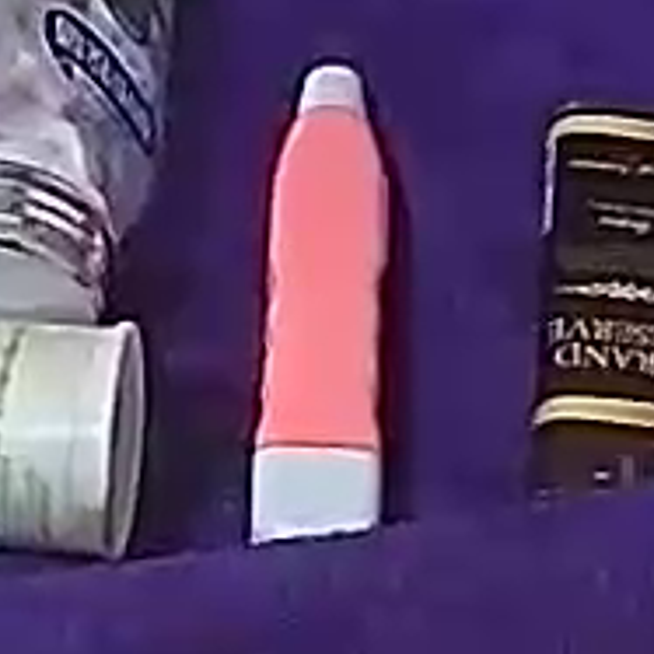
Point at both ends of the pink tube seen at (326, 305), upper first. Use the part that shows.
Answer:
(333, 64) and (318, 545)
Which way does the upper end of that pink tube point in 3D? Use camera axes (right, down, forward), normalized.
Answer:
x=0.02, y=-0.73, z=0.68
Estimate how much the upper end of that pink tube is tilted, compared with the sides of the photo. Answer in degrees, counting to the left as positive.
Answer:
-2
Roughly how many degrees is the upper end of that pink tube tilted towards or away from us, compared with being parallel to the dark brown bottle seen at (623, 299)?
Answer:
0 degrees
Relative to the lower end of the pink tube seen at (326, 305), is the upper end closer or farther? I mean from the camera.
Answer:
Farther
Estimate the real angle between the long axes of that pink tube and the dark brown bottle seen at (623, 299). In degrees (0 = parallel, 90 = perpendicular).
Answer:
2 degrees
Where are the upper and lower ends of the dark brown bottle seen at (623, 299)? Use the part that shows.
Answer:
(614, 108) and (629, 490)
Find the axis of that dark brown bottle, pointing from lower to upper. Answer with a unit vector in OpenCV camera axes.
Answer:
x=0.07, y=-0.73, z=0.68
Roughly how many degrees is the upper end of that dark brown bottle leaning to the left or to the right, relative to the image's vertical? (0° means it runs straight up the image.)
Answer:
To the left by 2 degrees
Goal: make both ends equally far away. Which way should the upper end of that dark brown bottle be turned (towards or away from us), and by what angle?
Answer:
Turn it towards us by 44 degrees
